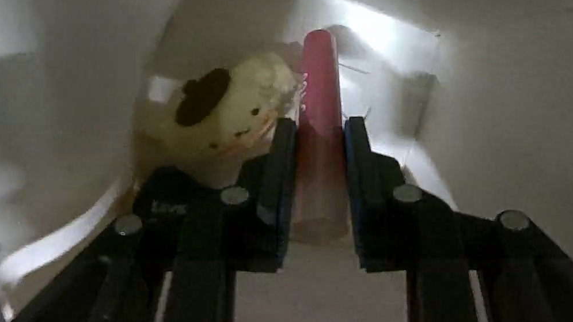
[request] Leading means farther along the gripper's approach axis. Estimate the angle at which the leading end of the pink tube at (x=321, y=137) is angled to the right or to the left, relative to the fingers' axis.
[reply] 1° right
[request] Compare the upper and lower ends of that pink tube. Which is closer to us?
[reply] lower
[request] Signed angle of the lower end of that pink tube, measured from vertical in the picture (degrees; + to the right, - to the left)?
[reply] -1
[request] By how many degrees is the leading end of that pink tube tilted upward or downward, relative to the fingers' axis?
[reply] 21° up
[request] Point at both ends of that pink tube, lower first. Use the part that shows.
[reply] (x=320, y=244) and (x=322, y=29)
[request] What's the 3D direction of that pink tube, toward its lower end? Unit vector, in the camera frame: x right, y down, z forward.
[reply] [-0.08, 0.83, -0.55]
